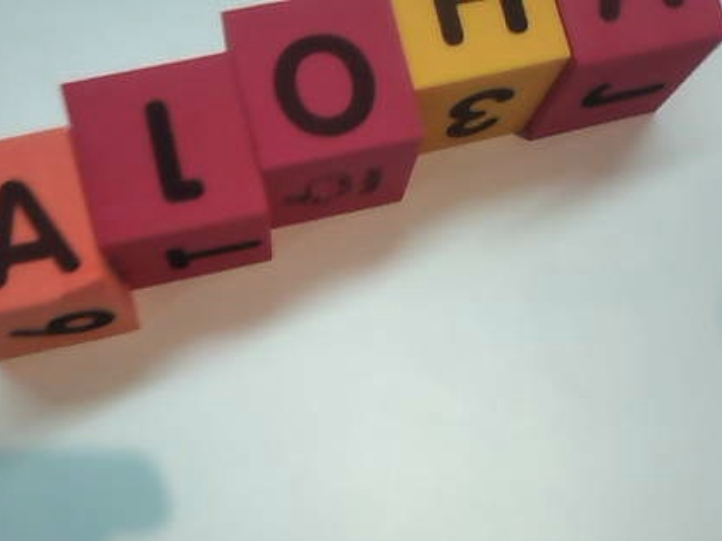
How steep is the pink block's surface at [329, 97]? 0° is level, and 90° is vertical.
0°
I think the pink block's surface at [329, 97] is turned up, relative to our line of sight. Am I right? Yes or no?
yes
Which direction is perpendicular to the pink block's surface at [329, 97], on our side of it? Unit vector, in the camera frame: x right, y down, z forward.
(0.09, -0.27, -0.96)
